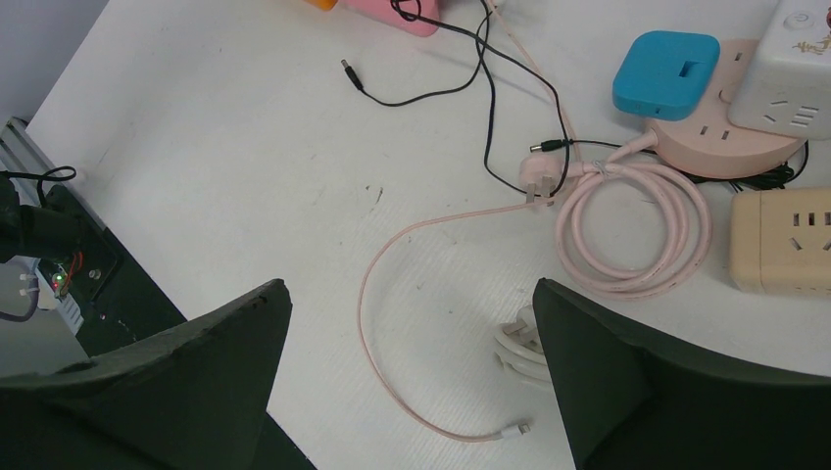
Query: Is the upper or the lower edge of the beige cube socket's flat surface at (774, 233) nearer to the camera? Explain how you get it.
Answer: Normal (right, down, forward): (-0.72, -0.19, -0.67)
Result: the lower edge
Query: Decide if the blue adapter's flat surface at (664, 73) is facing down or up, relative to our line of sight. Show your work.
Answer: Normal (right, down, forward): (-0.36, -0.30, -0.88)
Result: up
